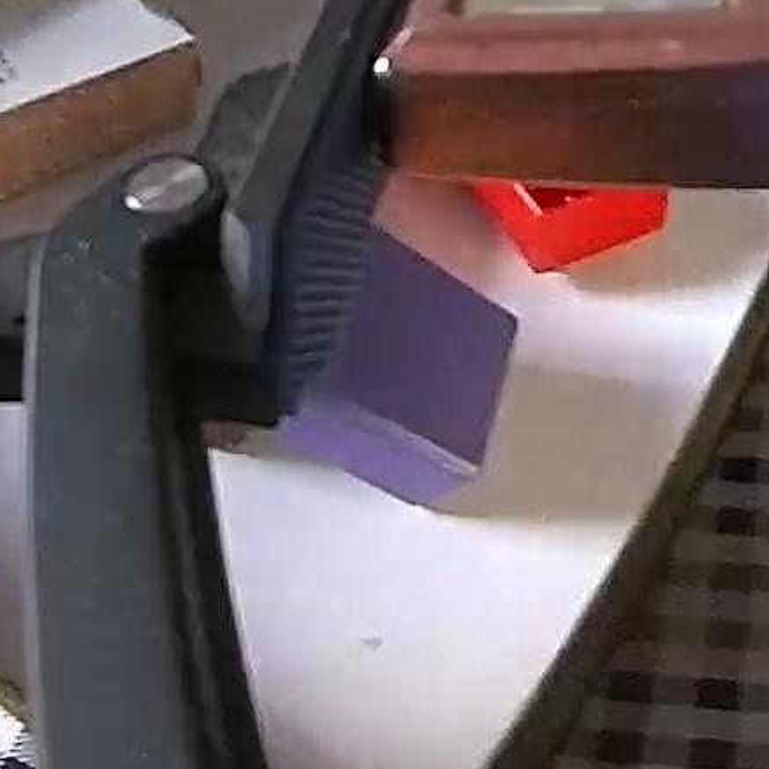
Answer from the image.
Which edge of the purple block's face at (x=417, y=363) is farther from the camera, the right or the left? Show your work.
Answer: Normal (right, down, forward): x=0.54, y=-0.41, z=-0.74
Result: Right
